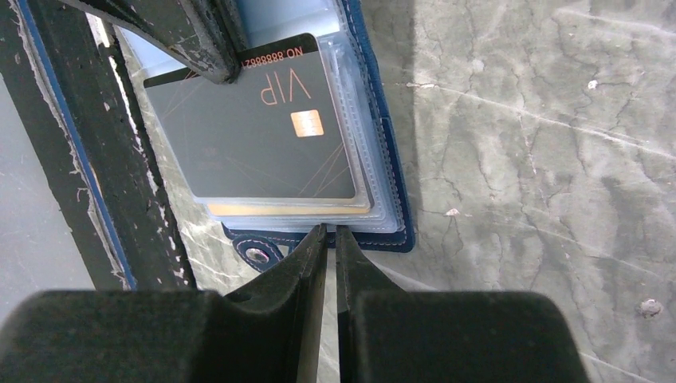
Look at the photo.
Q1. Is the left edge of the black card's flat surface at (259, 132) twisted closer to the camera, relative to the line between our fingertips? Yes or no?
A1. no

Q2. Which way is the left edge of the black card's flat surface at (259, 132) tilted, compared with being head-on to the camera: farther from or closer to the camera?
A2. farther

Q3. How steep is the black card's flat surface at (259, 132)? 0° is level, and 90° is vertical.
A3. 10 degrees

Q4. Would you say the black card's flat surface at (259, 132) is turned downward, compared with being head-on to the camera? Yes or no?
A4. yes

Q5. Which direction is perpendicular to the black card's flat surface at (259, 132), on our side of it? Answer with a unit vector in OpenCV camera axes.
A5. [-0.41, 0.50, -0.76]

